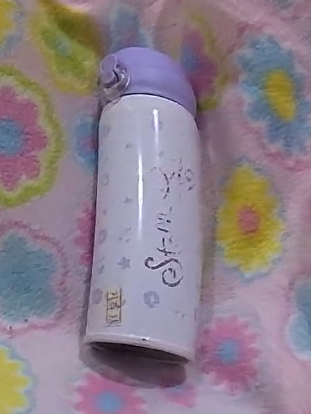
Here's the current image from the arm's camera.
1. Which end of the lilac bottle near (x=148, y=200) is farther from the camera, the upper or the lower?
the upper end
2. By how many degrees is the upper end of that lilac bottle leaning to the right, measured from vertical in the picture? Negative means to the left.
1
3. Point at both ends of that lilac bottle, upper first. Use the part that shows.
(x=141, y=47) and (x=137, y=354)
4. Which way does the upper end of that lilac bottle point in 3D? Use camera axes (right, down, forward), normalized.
x=0.07, y=-0.91, z=0.41
